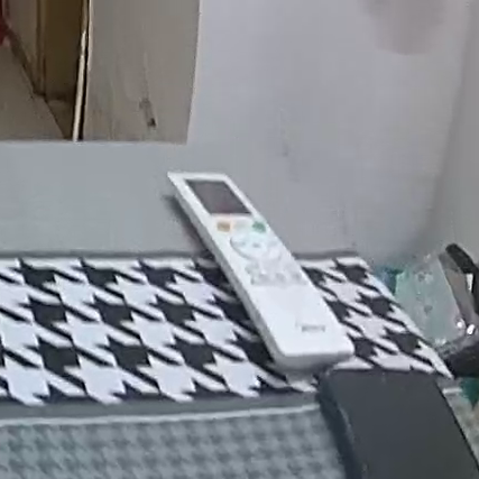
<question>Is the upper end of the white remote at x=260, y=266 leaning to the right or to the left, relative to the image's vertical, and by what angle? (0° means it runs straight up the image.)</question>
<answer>Left by 34°</answer>
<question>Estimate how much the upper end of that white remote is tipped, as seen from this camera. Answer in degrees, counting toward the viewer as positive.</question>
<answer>-49</answer>
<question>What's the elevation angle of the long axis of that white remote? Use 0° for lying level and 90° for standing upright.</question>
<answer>0°</answer>
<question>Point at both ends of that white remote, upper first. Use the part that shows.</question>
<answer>x=183, y=161 and x=327, y=376</answer>
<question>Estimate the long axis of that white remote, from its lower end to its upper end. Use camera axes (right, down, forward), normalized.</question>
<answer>x=-0.39, y=-0.51, z=0.76</answer>
